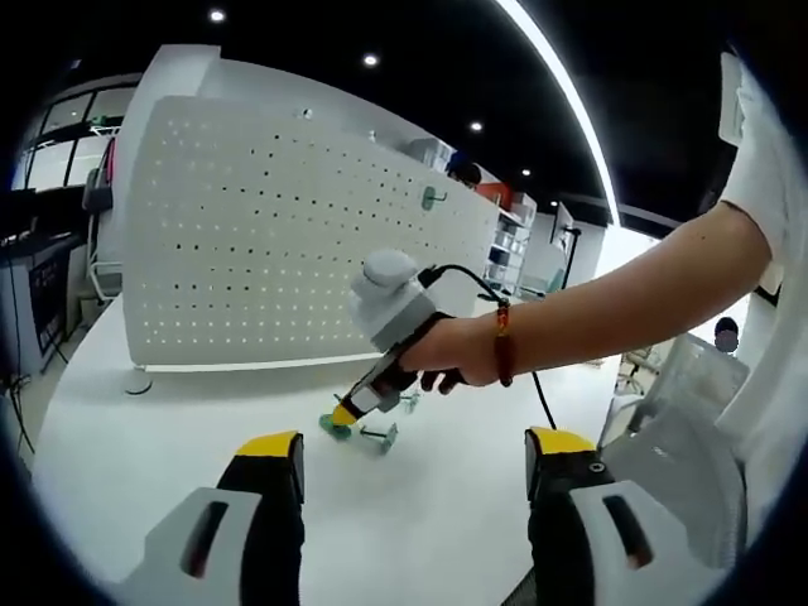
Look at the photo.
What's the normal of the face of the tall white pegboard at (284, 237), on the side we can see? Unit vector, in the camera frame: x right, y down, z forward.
x=0.61, y=0.33, z=-0.72
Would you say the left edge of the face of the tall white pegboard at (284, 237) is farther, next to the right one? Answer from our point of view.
no
